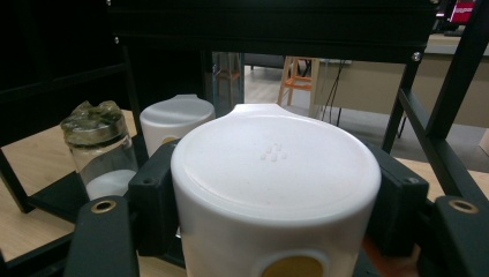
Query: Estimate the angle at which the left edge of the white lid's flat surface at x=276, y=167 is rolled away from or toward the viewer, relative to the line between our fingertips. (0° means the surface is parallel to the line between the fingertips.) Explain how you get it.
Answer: Normal (right, down, forward): [-0.01, -0.86, -0.50]
Line between the fingertips: [1.00, 0.01, 0.01]
Result: Away by 1°.
